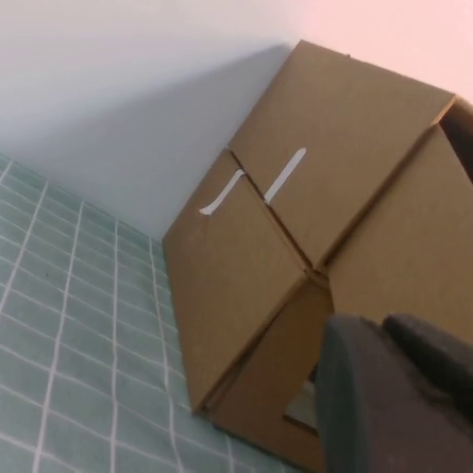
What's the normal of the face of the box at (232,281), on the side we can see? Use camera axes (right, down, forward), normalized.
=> (-0.75, -0.54, -0.37)
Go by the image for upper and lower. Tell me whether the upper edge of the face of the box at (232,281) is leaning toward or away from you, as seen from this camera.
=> away from me
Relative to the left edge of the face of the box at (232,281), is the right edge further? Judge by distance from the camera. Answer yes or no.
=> no
